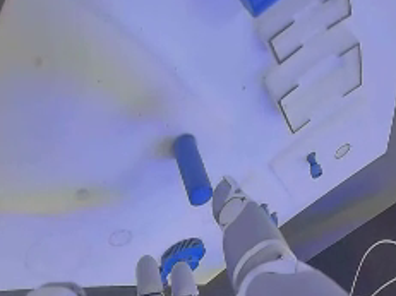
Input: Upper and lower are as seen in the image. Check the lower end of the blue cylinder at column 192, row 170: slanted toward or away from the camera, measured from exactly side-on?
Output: toward the camera
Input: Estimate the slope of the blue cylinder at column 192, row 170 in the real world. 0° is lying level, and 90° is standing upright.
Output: 89 degrees
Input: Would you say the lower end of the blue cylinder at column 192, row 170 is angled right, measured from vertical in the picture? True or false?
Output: true
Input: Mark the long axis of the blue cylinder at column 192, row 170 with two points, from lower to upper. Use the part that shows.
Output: column 203, row 204 and column 180, row 136
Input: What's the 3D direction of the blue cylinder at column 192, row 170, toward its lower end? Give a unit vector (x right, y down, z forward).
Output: x=0.31, y=0.68, z=-0.66
